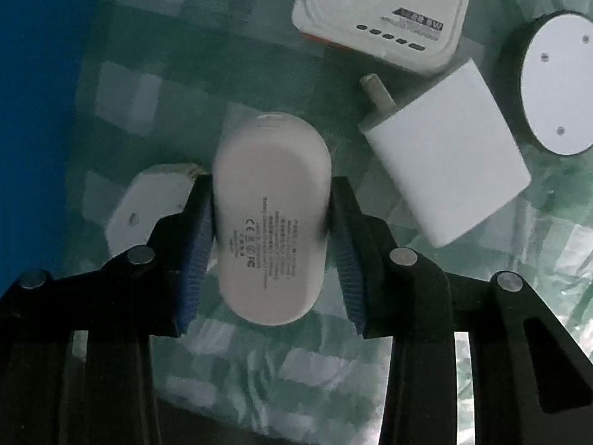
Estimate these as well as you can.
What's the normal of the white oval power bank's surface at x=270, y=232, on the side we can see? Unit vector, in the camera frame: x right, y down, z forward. x=-0.02, y=0.49, z=-0.87
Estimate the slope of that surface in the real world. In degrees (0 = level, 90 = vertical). 6 degrees
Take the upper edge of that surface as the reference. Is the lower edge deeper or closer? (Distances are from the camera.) deeper
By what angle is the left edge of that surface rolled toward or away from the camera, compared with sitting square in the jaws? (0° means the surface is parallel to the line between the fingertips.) 5 degrees away from the camera
